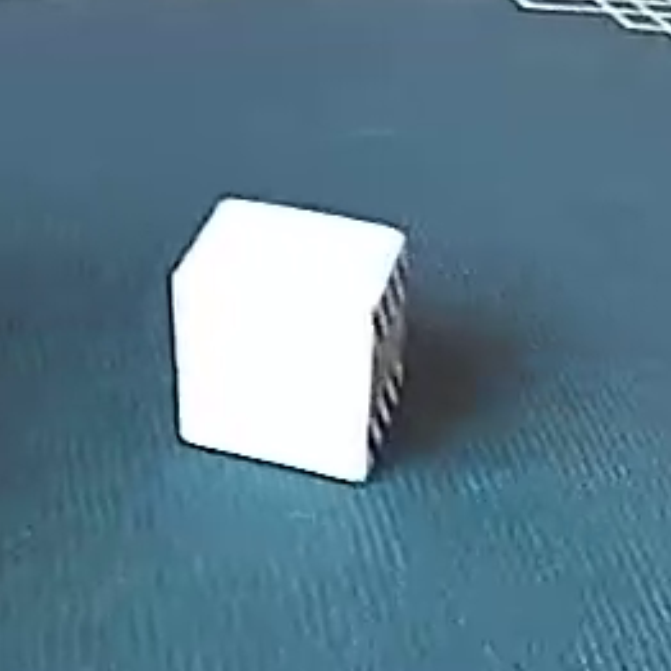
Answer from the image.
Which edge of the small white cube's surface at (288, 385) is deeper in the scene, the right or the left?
Left
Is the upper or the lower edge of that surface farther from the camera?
Lower
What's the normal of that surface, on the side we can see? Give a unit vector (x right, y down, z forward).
[-0.23, 0.43, -0.87]
